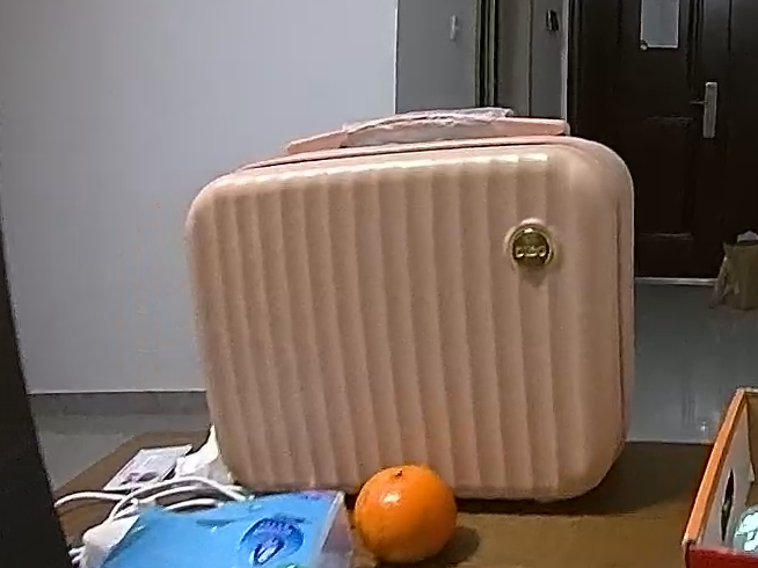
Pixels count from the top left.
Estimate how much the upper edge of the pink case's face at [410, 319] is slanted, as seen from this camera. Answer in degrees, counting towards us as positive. 15
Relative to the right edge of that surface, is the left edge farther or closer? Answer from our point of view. Farther
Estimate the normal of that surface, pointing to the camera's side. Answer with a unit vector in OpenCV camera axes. (-0.38, 0.20, -0.91)
